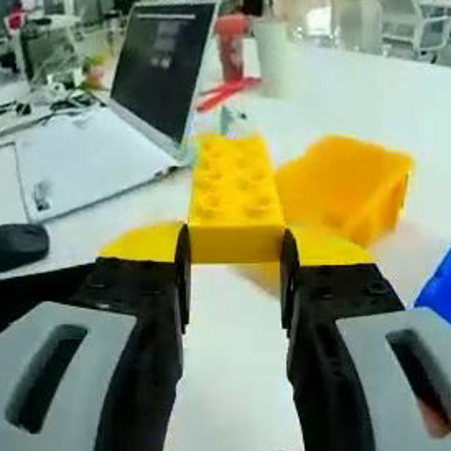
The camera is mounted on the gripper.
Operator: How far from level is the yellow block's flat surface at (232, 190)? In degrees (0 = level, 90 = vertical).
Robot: 3°.
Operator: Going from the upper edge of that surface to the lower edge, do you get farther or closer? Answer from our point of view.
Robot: Closer.
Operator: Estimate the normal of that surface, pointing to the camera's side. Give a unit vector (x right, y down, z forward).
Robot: (-0.06, -0.74, -0.67)
